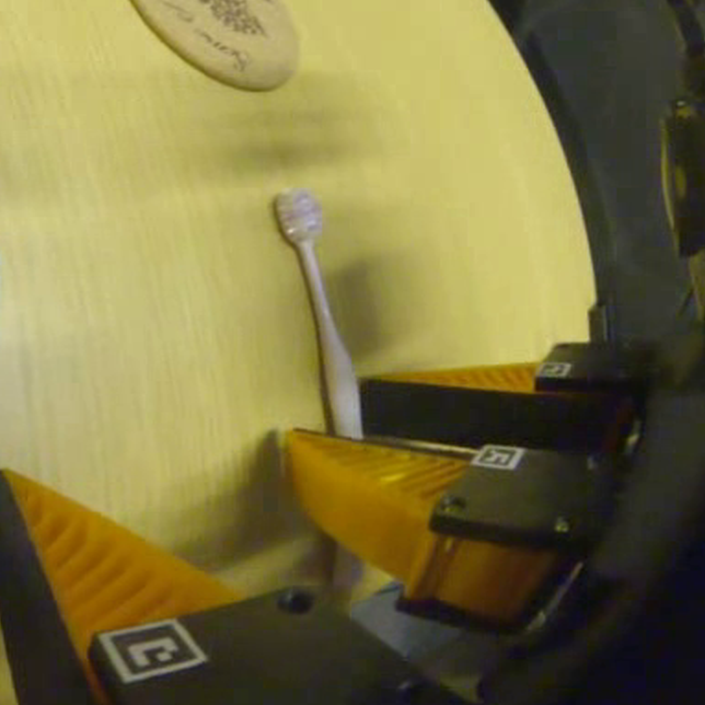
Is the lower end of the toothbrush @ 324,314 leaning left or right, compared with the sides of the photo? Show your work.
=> Ends: lower 347,441; upper 284,191
Result: Right
